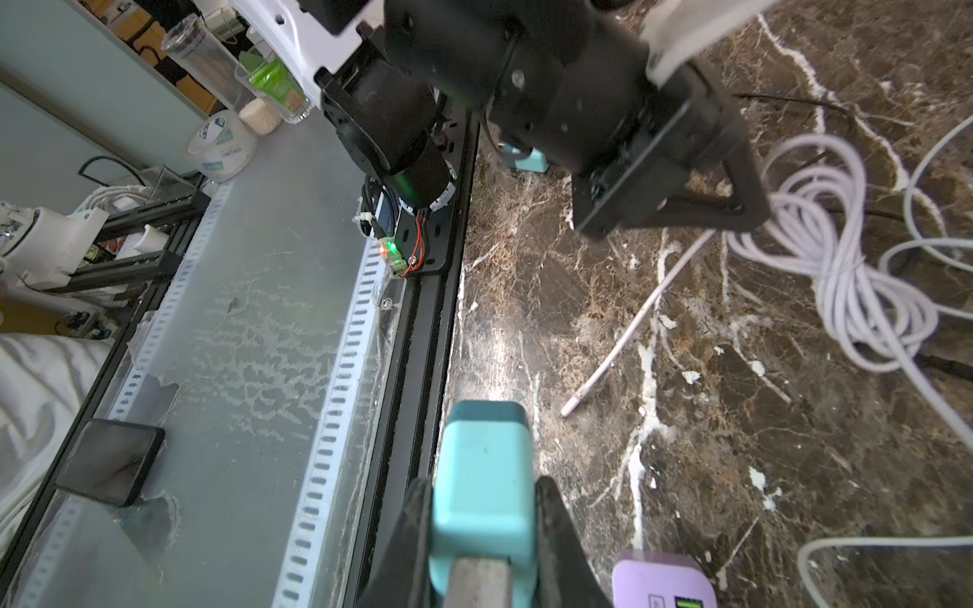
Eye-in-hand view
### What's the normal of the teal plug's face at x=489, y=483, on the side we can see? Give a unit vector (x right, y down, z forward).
x=0.00, y=-0.78, z=-0.62

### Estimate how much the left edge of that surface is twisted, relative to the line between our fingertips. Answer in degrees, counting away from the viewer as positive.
0

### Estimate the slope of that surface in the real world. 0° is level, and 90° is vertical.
33 degrees

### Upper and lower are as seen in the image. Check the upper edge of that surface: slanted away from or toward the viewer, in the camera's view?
Away

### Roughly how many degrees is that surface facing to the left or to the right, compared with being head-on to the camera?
Right by 1 degree

